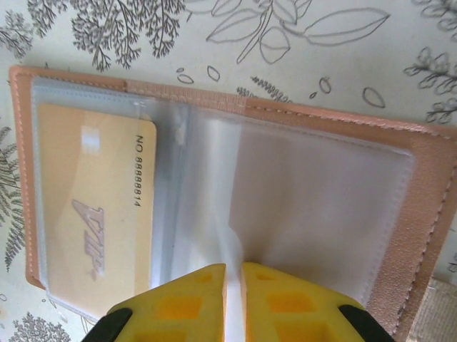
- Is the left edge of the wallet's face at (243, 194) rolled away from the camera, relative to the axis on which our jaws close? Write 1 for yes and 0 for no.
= 1
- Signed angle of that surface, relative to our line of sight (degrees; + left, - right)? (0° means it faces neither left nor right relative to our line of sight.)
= 17
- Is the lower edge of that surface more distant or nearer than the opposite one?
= more distant
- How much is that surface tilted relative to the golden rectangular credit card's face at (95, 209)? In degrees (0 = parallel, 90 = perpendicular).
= 3 degrees
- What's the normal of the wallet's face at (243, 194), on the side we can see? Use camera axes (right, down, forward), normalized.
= [-0.33, 0.19, -0.92]
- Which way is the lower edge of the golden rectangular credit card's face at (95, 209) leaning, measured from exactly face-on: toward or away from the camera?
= away from the camera
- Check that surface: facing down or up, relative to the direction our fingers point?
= up
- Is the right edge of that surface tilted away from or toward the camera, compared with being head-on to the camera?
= toward the camera
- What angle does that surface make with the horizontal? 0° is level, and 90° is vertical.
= 2 degrees
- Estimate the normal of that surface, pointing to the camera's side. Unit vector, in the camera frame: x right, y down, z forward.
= [-0.38, 0.18, -0.91]
